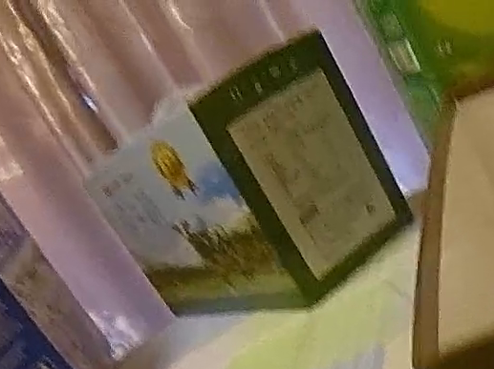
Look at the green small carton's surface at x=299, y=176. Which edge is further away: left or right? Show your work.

Normal (right, down, forward): [0.46, -0.11, -0.88]
Result: The right edge

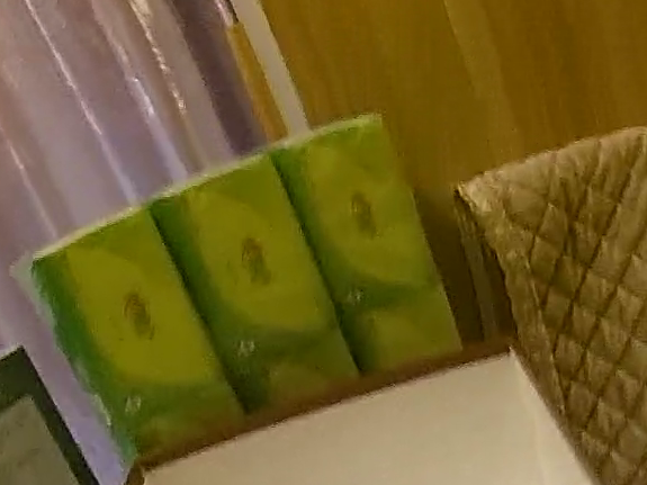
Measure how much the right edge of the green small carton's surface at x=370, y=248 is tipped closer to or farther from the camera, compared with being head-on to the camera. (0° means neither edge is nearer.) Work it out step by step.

Normal (right, down, forward): [0.36, 0.03, -0.93]
Result: Farther from the camera by 24 deg

